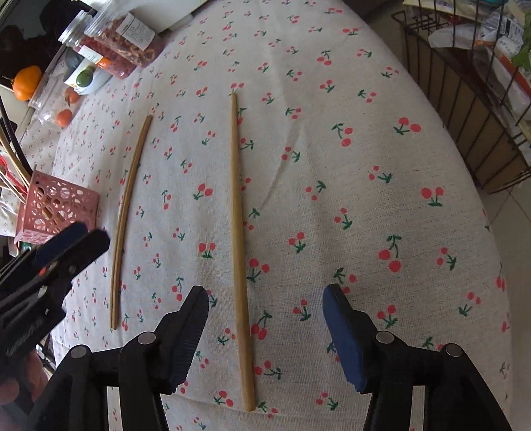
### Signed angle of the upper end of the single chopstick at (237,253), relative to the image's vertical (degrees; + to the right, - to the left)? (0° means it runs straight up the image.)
-3

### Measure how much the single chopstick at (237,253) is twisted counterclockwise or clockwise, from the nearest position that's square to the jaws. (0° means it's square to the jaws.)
5 deg counterclockwise.

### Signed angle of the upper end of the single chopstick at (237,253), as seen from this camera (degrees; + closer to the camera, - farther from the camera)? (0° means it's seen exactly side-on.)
-13

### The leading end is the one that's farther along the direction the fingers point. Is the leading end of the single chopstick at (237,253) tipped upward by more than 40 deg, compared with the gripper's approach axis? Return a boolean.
True

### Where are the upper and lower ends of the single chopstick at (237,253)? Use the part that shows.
(234,92) and (250,411)

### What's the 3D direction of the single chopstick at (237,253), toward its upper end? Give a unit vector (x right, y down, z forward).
[-0.07, -0.96, 0.28]

